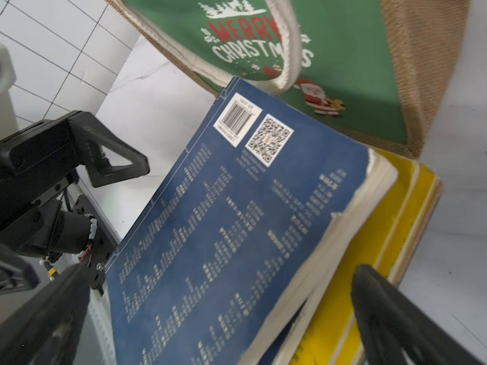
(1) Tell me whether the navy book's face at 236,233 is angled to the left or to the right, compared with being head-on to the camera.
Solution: to the left
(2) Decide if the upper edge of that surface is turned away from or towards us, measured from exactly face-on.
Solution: away from us
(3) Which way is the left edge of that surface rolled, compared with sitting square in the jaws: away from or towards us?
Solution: away from us
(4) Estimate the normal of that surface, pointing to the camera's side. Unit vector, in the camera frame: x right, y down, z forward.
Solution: (-0.60, -0.29, -0.75)
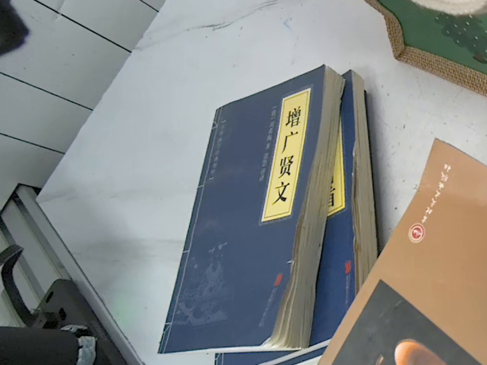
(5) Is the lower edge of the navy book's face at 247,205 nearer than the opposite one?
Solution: yes
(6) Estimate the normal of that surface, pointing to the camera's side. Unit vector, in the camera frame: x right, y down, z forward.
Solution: (-0.81, -0.33, -0.48)
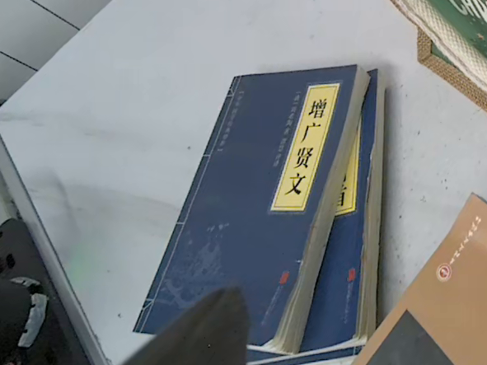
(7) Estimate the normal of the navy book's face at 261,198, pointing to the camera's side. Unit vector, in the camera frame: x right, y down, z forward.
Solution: (-0.66, -0.36, -0.66)
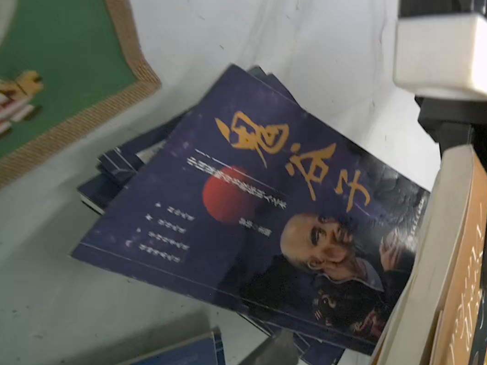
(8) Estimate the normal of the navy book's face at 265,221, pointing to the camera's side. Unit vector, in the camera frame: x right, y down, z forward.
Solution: (0.02, -0.22, -0.98)
